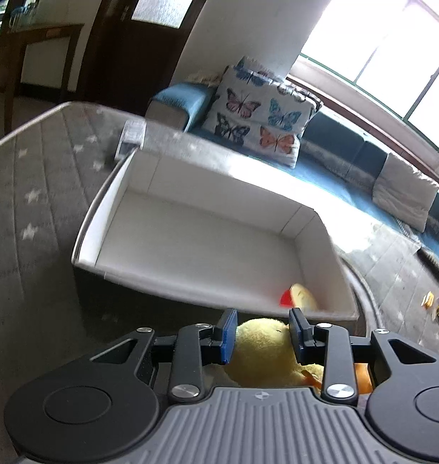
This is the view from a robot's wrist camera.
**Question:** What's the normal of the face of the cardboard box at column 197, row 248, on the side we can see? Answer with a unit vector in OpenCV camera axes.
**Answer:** (0.36, -0.67, -0.65)

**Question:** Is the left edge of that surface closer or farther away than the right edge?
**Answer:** closer

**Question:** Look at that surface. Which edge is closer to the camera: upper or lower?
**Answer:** lower

